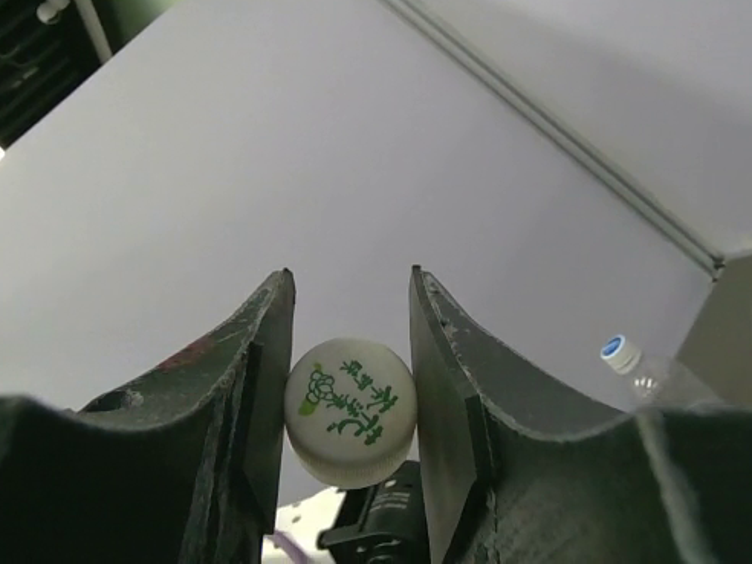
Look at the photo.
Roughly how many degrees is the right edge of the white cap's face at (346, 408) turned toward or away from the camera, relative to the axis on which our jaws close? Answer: 0 degrees
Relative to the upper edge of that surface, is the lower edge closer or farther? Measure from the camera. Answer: closer
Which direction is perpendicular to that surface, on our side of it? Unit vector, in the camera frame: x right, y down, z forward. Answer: x=0.02, y=-0.54, z=-0.84
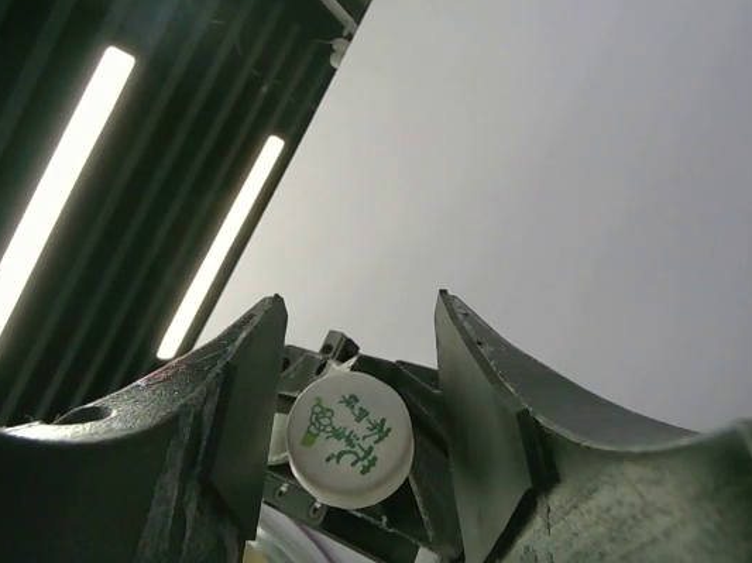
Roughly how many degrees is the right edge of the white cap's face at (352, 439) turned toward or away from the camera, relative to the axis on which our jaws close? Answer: toward the camera by 11 degrees
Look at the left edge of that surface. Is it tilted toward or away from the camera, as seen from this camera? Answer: away from the camera
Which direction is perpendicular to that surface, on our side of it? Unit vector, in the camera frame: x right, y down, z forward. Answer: x=-0.17, y=-0.41, z=-0.90
